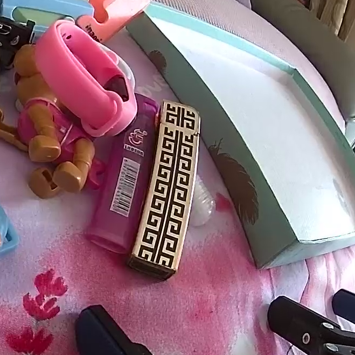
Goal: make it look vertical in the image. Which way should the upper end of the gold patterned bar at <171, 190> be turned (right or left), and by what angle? turn it left by 10 degrees
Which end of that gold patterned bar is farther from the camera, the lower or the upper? the upper end
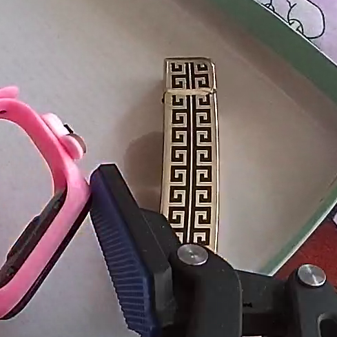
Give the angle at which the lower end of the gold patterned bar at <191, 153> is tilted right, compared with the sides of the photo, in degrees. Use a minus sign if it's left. 0
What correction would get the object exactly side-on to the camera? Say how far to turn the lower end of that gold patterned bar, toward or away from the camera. turn it away from the camera by 23 degrees
